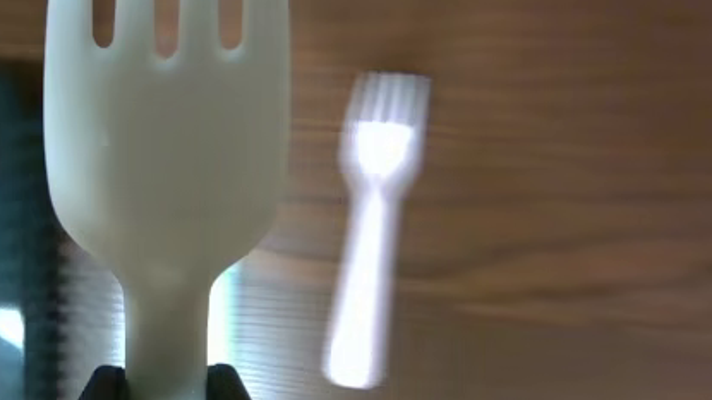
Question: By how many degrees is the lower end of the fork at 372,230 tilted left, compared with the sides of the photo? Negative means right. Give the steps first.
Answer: Ends: lower 351,387; upper 392,72
Result: 7

